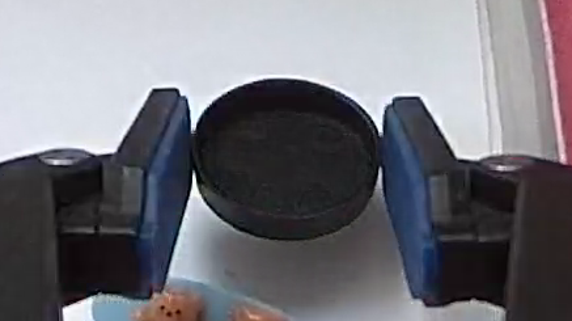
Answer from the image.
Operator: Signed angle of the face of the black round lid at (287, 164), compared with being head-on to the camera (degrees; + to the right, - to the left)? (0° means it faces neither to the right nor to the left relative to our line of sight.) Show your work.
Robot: Normal (right, down, forward): (-0.03, -0.03, -1.00)
Result: -1
